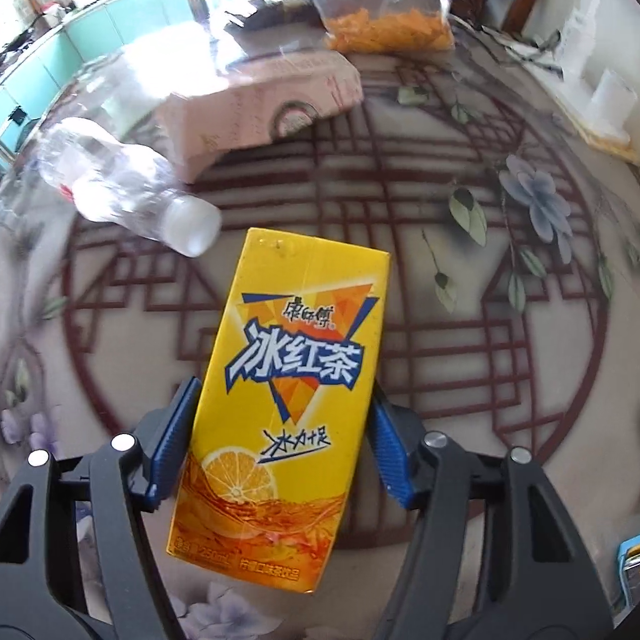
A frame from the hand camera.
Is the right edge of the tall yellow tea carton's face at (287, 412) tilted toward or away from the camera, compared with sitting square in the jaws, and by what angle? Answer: toward by 3°
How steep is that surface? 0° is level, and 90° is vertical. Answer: 5°
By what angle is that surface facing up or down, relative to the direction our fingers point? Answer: up by 34°
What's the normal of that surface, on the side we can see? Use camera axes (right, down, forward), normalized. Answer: [0.08, -0.27, -0.96]
